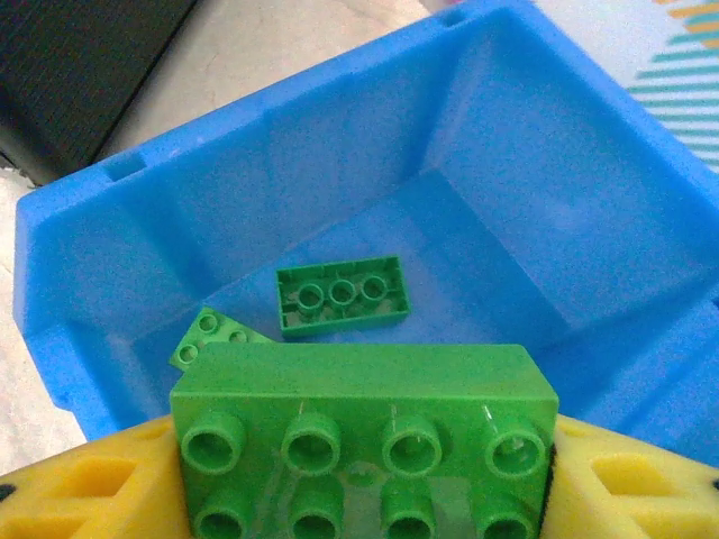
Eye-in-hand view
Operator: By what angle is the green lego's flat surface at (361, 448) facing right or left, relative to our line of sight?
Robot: 0 deg
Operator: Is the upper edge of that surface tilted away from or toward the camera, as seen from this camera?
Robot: Toward
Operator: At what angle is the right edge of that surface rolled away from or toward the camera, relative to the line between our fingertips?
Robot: 0 deg
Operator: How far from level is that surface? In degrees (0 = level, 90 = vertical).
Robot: 36 deg
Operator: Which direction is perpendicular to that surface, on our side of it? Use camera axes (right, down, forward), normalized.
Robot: (-0.01, 0.23, -0.97)
